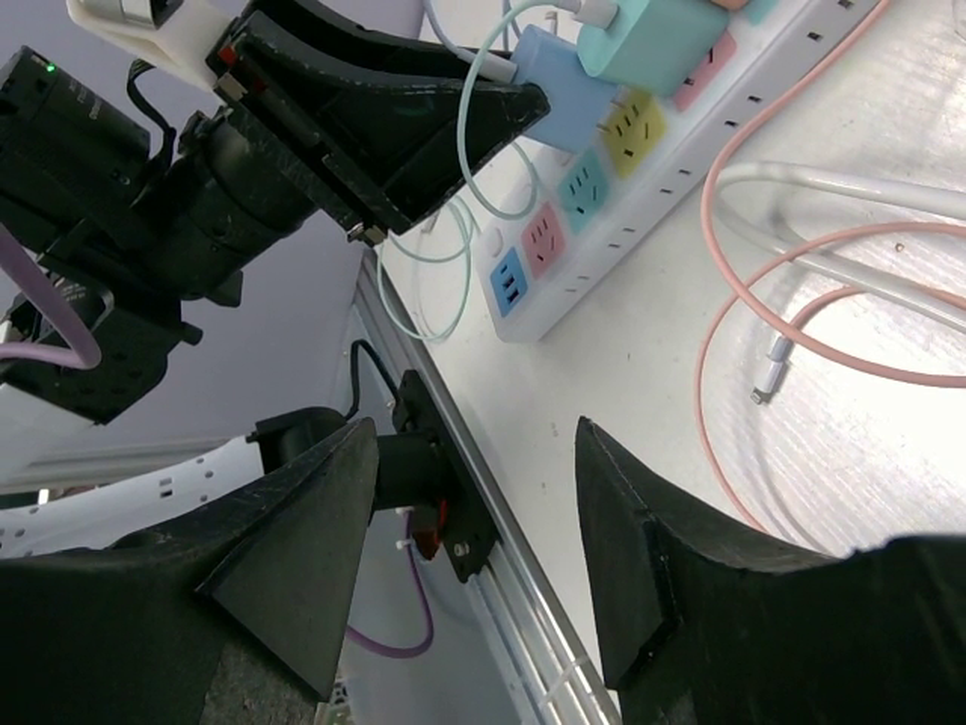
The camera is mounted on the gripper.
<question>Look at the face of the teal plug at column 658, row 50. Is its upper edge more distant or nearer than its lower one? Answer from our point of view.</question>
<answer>Nearer.</answer>
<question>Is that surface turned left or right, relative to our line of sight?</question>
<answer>Right.</answer>
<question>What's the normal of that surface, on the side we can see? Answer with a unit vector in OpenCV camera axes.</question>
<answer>[0.20, 0.88, -0.43]</answer>
